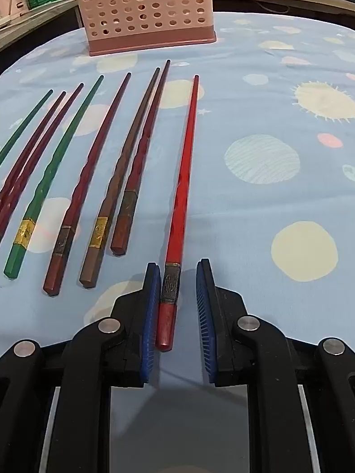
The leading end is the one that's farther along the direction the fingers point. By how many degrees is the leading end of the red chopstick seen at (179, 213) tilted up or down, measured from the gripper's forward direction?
Up by 36°.

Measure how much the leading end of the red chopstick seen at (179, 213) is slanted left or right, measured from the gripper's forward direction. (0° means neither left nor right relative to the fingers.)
Right by 7°.

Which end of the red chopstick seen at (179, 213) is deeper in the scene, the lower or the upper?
The upper end.

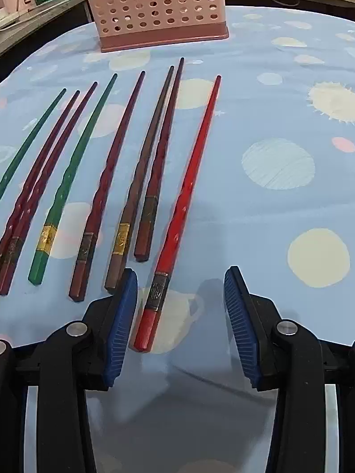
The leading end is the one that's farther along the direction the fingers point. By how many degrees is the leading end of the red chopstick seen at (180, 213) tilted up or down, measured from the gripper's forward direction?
Up by 41°.

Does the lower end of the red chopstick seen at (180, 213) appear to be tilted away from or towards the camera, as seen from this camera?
Towards the camera.

